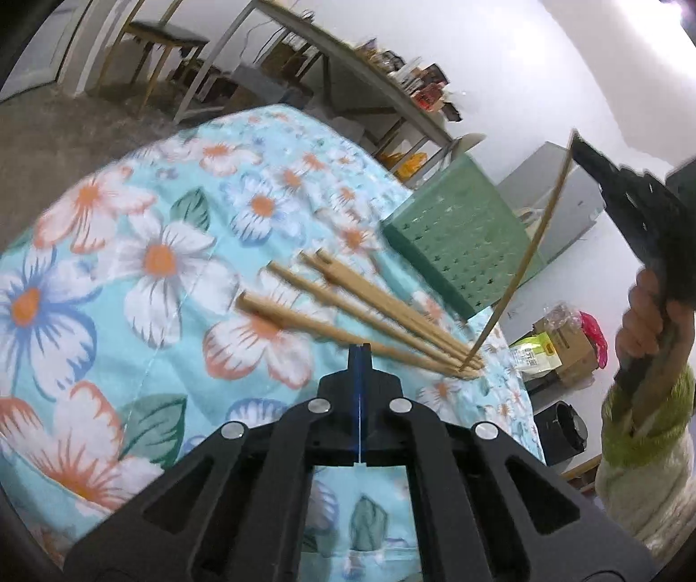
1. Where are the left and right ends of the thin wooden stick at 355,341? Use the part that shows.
237,297 and 476,378
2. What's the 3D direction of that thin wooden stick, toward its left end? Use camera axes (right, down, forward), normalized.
[-0.77, -0.36, -0.53]
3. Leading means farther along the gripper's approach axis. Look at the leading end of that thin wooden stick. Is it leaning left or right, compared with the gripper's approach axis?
Right.
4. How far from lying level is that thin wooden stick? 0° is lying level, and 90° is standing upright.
1°.
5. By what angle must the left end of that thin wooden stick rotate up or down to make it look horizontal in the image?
Turn it 19° down.
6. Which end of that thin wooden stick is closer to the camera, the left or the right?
Left.
